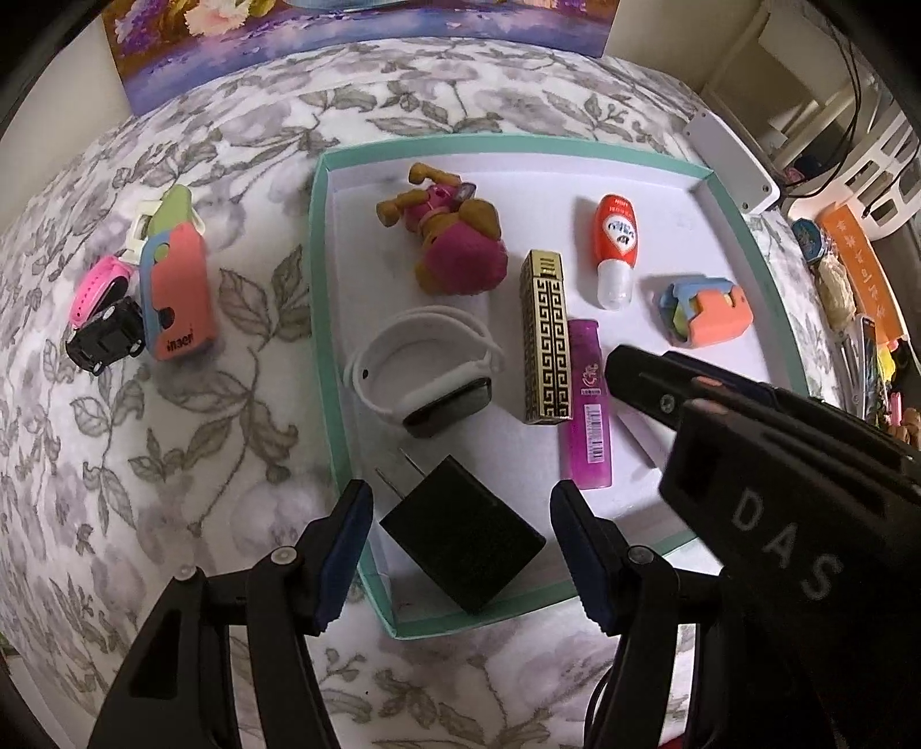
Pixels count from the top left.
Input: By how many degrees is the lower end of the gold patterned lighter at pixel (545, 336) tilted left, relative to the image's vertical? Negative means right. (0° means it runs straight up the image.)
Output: -5
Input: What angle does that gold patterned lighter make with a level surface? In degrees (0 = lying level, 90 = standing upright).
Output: 1°
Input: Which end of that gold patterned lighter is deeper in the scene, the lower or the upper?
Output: The upper end
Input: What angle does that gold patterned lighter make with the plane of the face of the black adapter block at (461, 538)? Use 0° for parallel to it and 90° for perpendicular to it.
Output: 2°
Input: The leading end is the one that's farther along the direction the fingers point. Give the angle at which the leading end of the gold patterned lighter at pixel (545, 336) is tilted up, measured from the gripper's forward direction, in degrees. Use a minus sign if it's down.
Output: 63
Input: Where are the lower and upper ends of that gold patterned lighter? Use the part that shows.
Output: (550, 424) and (535, 250)
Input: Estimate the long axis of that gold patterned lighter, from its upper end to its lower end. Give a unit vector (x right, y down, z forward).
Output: [0.01, 0.97, -0.26]
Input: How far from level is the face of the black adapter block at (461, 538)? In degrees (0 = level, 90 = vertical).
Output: 4°
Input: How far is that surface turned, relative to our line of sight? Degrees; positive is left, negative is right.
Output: -3
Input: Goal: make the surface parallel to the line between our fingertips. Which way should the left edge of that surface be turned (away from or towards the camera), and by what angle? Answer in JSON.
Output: {"turn": "away", "degrees": 2}
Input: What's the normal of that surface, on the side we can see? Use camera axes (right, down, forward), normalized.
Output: [0.05, -0.30, -0.95]
